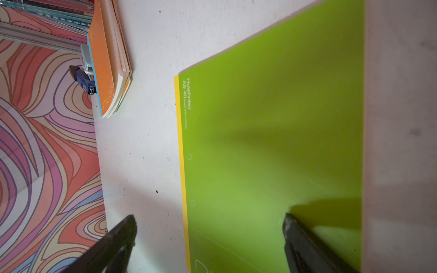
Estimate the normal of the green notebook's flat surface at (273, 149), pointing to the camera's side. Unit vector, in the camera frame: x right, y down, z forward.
(-0.66, 0.10, -0.74)

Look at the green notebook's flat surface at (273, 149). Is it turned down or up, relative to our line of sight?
down

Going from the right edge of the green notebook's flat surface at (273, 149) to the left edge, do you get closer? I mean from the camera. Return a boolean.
false

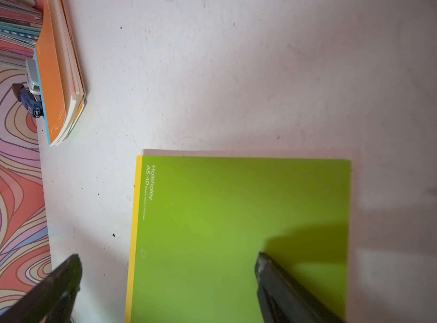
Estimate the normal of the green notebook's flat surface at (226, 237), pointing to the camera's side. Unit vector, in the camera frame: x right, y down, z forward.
(-0.43, 0.02, -0.90)

